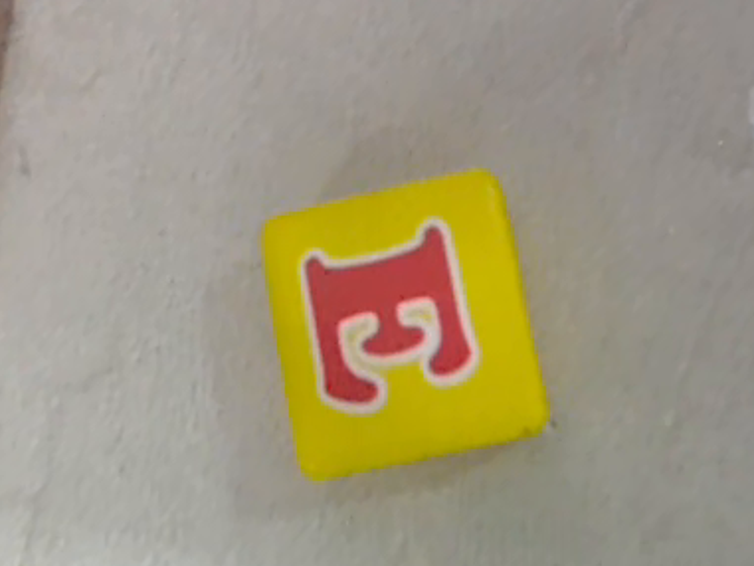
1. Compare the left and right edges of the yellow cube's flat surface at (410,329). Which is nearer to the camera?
Right
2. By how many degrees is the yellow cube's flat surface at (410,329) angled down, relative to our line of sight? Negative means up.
-2
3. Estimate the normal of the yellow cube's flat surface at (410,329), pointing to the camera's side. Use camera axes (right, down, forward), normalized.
x=-0.17, y=-0.07, z=-0.98
